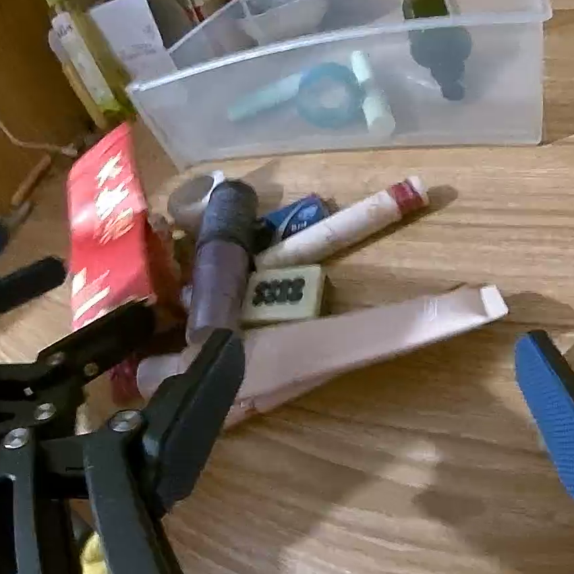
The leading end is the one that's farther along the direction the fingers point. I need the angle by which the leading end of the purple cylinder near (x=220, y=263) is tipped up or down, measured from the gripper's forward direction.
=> Up by 31°.
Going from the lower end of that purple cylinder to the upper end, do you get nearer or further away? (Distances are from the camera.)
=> Further away.
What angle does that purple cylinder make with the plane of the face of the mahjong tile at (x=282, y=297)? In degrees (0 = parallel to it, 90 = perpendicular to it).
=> 1°.
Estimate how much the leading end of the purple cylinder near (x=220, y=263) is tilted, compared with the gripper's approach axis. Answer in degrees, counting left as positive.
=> 8
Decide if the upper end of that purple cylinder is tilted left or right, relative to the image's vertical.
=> Right.
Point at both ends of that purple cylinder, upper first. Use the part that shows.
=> (x=236, y=179) and (x=208, y=348)
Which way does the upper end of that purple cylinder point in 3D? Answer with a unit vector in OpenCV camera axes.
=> (0.03, -0.81, 0.59)
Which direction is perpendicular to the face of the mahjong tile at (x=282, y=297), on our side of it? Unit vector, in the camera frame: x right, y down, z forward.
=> (-0.37, -0.57, -0.73)
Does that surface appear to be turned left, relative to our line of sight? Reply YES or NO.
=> YES
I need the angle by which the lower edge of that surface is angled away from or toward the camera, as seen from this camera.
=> Toward the camera by 37°.
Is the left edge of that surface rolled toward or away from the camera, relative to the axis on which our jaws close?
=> Away from the camera.
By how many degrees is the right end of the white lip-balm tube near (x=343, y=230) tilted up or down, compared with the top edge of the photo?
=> Up by 26°.
